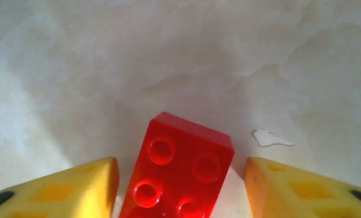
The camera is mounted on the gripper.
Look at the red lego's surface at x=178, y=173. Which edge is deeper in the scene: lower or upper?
the lower edge
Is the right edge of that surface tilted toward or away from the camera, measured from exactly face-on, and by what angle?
toward the camera by 5°
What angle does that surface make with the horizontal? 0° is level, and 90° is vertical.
4°
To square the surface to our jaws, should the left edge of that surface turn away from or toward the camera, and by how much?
turn it toward the camera by 4°
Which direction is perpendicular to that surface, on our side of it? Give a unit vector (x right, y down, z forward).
(-0.07, 0.13, -0.99)
